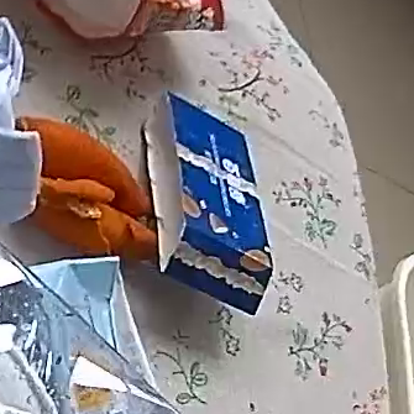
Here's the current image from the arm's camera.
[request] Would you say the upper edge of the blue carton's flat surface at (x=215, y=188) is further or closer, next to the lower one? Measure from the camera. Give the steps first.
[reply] Normal (right, down, forward): [0.66, -0.56, -0.50]
Result: Further.
